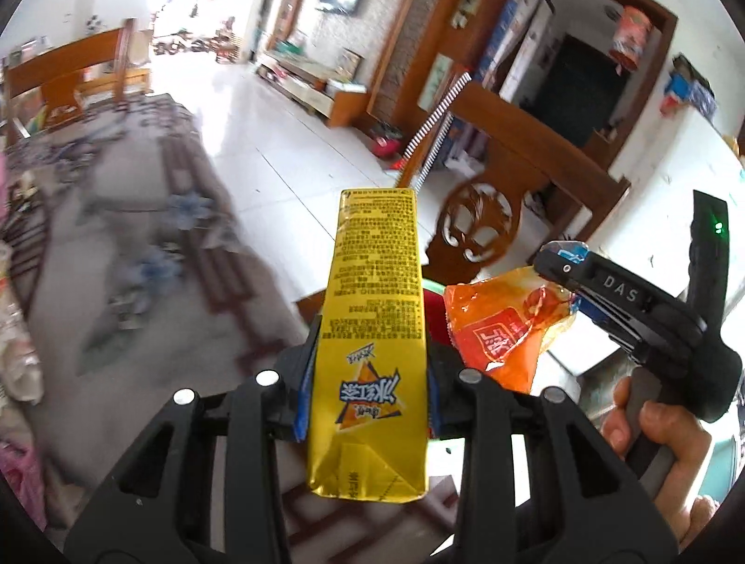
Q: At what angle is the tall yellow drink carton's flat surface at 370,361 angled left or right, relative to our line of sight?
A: Left by 3°
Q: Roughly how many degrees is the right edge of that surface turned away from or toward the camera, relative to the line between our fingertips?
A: Toward by 4°
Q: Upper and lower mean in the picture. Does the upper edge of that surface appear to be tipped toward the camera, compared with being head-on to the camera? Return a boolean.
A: False
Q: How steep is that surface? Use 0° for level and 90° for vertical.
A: 20°
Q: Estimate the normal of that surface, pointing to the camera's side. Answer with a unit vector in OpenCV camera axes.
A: x=-0.04, y=-0.53, z=-0.85
